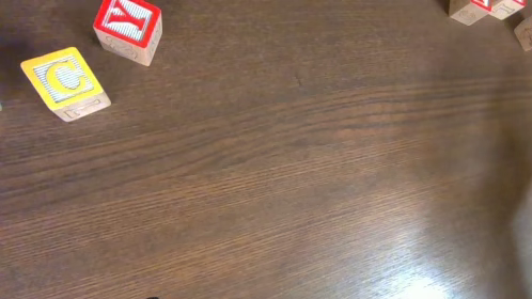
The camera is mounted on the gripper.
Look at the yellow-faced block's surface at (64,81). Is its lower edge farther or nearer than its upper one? nearer
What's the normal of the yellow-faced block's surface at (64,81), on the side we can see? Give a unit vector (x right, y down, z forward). (0.23, -0.13, -0.96)
